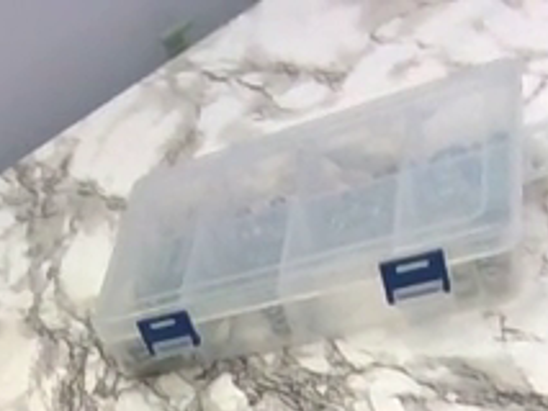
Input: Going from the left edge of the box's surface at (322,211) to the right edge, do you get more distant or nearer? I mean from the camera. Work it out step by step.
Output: Normal (right, down, forward): [-0.33, -0.80, -0.50]
Result: Nearer.
